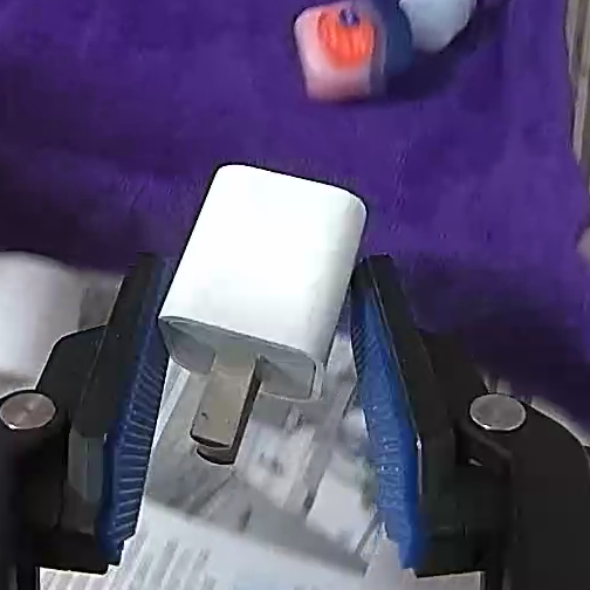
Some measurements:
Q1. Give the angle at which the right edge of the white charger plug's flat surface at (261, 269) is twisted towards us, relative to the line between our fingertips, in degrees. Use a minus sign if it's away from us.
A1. 0

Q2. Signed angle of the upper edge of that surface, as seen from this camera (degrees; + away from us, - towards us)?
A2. 23

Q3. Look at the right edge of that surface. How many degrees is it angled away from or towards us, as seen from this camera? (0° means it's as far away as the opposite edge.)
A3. 0°

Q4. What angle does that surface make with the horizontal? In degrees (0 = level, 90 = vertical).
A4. 6°

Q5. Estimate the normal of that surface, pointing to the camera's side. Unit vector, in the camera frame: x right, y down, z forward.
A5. x=0.04, y=-0.36, z=-0.93

